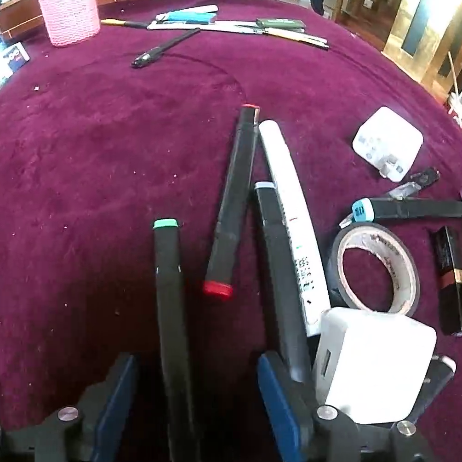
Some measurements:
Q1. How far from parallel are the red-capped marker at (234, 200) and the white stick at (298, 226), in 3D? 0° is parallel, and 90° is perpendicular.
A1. 15°.

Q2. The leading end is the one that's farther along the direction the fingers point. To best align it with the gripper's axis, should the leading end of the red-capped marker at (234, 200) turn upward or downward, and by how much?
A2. Turn it 54° downward.

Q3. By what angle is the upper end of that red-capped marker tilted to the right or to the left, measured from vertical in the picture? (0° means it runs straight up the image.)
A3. 11° to the right.

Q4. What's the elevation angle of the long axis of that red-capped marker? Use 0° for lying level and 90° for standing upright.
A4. 1°.

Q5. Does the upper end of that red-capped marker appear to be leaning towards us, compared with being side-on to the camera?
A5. No.

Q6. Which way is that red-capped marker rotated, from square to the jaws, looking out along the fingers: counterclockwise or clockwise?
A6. Clockwise.

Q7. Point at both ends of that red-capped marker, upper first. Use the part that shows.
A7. (251, 105) and (214, 297)

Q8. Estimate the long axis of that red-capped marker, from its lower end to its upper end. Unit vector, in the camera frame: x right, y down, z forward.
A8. x=0.16, y=-0.82, z=0.54

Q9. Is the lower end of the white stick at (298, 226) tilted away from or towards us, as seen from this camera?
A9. Towards us.

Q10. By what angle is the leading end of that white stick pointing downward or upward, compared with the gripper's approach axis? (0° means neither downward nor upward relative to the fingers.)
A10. 53° upward.

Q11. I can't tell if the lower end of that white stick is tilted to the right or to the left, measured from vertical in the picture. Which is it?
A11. To the right.

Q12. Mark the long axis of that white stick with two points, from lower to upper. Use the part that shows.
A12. (320, 335) and (265, 120)

